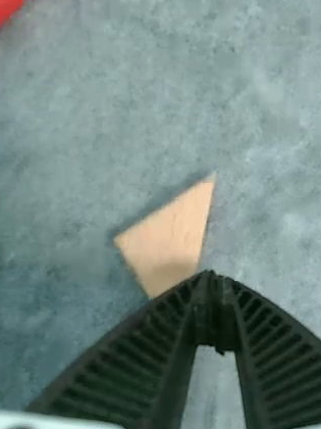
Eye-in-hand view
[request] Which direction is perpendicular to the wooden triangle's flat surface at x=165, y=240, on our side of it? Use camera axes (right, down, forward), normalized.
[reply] [-0.11, -0.11, -0.99]
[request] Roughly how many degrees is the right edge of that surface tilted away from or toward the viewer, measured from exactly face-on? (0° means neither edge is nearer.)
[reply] 5 degrees toward
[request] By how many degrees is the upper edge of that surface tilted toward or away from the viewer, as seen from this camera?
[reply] 3 degrees away
